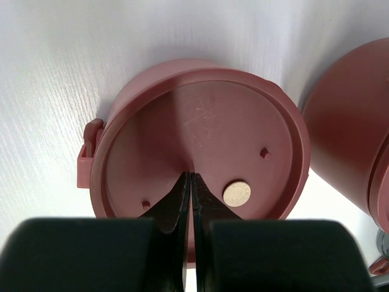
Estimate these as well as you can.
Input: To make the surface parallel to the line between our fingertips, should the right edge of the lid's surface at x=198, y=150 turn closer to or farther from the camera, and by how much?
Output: turn it closer to the camera by 13°
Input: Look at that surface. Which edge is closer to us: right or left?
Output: the left edge
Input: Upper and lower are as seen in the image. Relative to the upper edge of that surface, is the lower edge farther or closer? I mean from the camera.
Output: farther
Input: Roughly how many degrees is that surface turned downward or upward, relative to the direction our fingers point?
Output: upward by 24°
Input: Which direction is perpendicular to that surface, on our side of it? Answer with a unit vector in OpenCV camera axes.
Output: (0.22, 0.42, -0.88)
